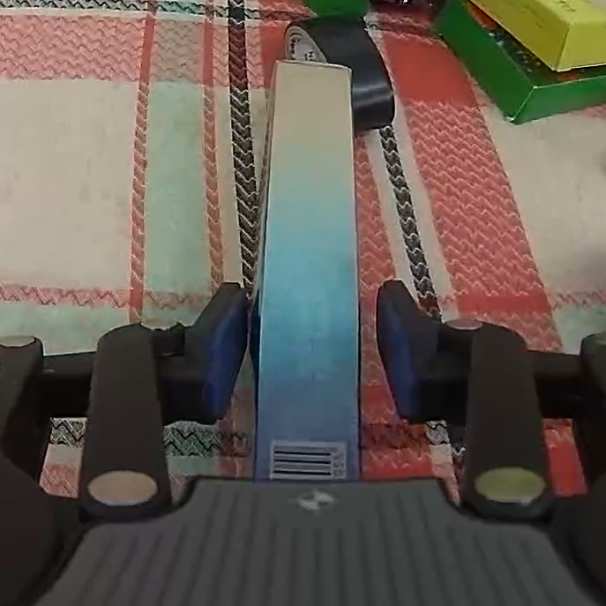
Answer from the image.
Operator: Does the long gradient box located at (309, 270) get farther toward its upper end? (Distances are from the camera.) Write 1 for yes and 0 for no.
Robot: 1
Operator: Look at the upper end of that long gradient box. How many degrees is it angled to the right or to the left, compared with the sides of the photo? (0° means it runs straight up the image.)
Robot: 0 degrees.
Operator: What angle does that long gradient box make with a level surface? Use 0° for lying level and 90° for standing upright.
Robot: 2 degrees.
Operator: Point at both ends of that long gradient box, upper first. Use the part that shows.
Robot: (308, 58) and (311, 481)
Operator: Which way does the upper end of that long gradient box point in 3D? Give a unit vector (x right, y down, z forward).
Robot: [0.00, -0.89, 0.45]
